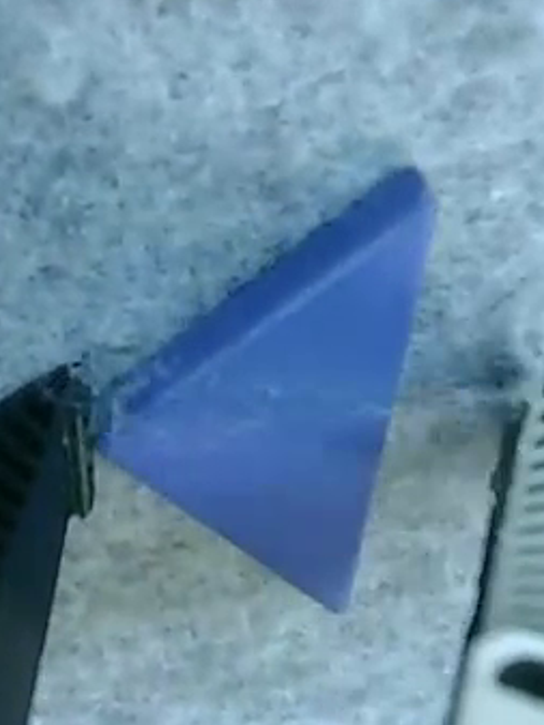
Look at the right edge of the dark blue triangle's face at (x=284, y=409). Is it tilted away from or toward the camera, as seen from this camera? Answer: Away.
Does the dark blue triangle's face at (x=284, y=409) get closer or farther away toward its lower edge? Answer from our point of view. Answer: Farther away.
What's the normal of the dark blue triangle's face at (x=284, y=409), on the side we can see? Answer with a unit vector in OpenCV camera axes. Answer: (0.16, 0.66, -0.74)
